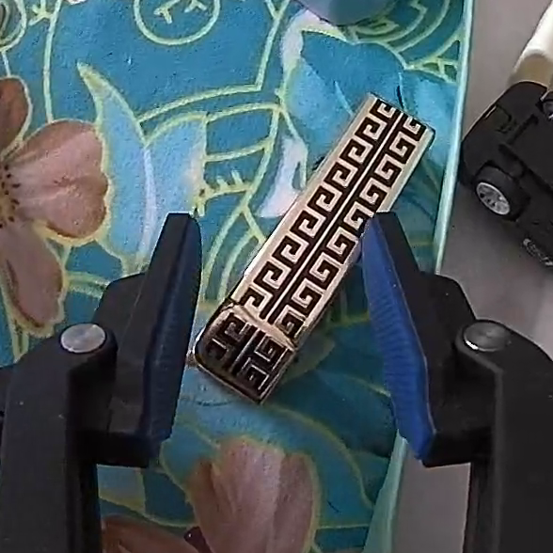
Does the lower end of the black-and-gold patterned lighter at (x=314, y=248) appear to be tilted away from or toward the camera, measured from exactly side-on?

Toward the camera

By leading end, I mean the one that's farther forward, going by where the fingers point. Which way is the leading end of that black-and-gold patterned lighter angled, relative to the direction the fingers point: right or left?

Right

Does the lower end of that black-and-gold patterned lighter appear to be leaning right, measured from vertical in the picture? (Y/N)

N

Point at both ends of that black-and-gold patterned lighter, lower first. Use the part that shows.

(x=217, y=380) and (x=406, y=111)

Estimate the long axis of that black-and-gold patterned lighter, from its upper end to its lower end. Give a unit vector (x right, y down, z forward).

[-0.57, 0.81, -0.14]

